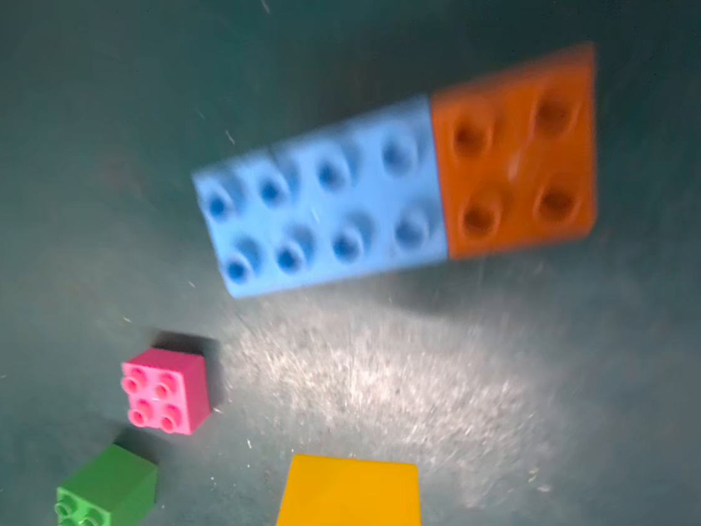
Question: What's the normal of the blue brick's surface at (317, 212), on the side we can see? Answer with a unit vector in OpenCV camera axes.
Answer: (-0.23, 0.21, -0.95)

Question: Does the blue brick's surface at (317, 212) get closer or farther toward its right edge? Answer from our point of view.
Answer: Closer

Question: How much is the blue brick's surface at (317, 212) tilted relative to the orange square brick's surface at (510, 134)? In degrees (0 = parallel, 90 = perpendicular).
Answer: 4 degrees

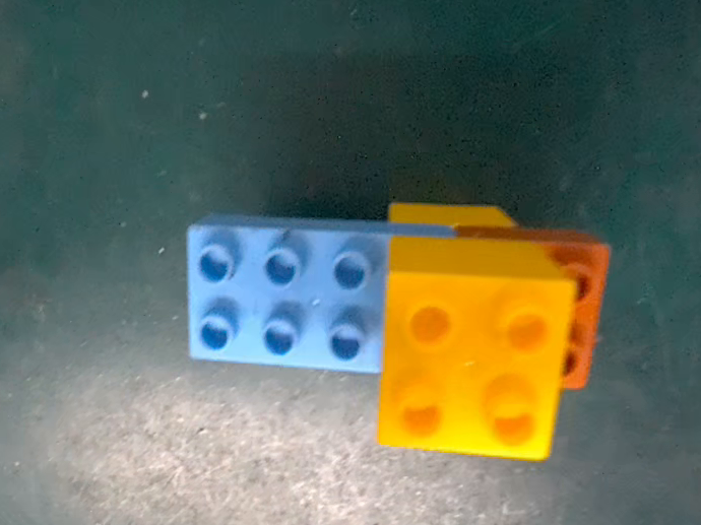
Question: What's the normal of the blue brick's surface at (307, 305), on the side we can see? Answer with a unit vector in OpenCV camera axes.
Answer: (-0.03, 0.18, -0.98)

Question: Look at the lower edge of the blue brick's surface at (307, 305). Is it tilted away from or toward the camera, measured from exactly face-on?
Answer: Away

